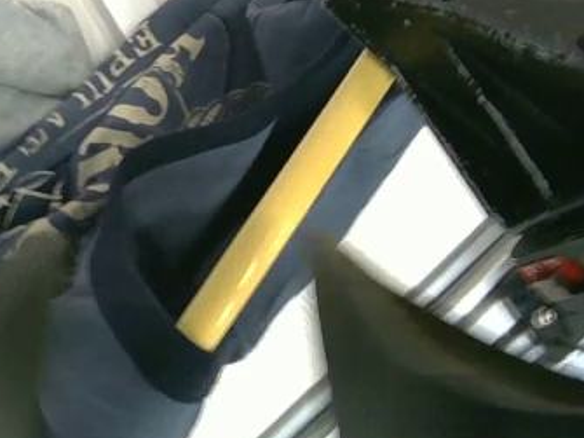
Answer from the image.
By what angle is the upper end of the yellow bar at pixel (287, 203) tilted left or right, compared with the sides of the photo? 34° right
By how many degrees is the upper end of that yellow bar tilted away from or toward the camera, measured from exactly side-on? 10° away from the camera
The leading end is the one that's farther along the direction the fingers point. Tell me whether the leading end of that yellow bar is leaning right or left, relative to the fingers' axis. Right
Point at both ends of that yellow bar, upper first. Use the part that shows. (383, 62) and (192, 341)
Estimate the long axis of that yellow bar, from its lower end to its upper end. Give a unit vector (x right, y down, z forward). x=0.56, y=-0.82, z=0.15
